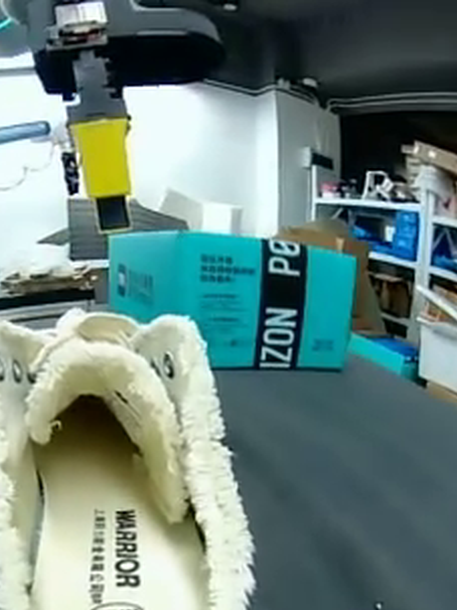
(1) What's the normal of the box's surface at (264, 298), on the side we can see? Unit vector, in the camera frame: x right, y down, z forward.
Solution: [0.43, 0.17, -0.89]
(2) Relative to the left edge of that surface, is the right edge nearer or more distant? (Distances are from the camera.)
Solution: more distant
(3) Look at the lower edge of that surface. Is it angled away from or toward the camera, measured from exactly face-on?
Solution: away
